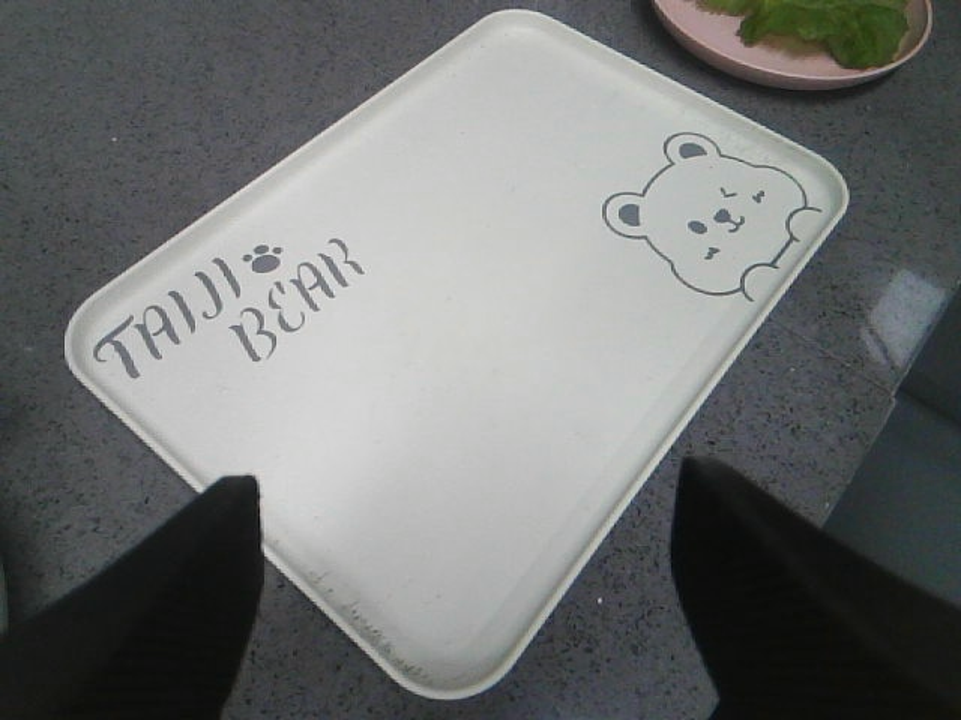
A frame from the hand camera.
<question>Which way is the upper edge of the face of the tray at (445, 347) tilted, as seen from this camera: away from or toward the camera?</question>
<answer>Away.</answer>
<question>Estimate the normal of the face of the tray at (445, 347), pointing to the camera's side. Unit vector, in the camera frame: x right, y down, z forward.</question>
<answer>x=0.06, y=-0.51, z=-0.86</answer>
